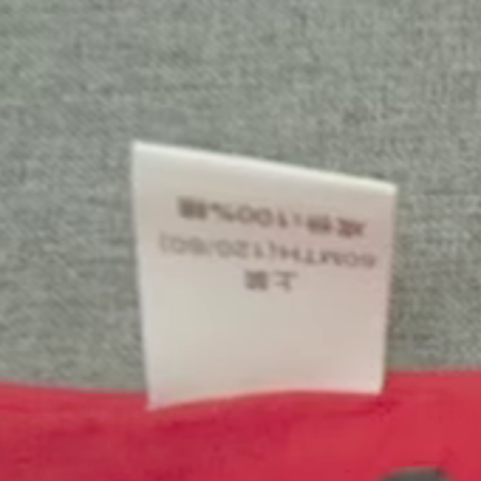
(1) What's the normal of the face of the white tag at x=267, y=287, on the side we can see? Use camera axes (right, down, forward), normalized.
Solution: (-0.02, 0.63, -0.77)
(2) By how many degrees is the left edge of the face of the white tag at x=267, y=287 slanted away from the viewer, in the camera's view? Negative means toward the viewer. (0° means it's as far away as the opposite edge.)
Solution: 0
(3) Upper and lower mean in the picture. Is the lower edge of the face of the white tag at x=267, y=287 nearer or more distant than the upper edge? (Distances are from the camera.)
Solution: more distant
